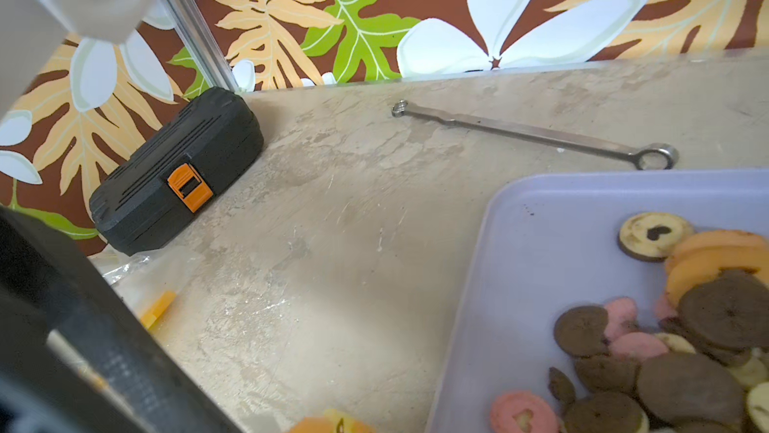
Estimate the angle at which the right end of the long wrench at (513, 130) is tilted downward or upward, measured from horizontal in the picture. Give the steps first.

Ends: right (676, 162); left (392, 107)
Result: down by 11°

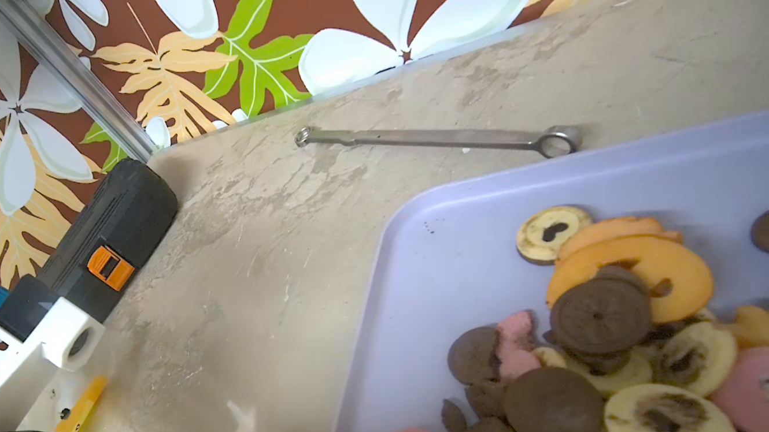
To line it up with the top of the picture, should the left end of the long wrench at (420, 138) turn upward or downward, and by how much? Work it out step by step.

Ends: left (294, 136); right (581, 141)
Result: turn it down by 1°

